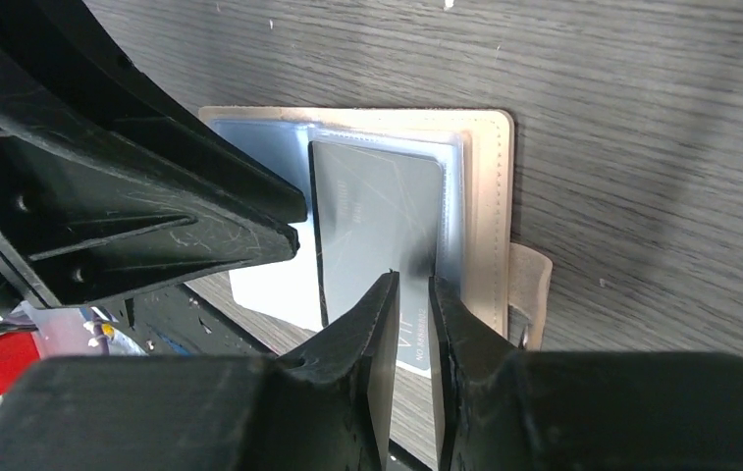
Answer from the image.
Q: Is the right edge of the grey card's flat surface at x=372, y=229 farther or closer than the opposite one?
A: closer
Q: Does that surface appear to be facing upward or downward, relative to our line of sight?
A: downward
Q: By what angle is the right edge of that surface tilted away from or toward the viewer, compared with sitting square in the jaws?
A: toward the viewer by 32°
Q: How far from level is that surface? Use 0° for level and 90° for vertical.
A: 2°
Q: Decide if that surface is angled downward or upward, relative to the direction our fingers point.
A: upward
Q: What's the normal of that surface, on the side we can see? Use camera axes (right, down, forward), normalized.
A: x=-0.62, y=0.33, z=-0.71
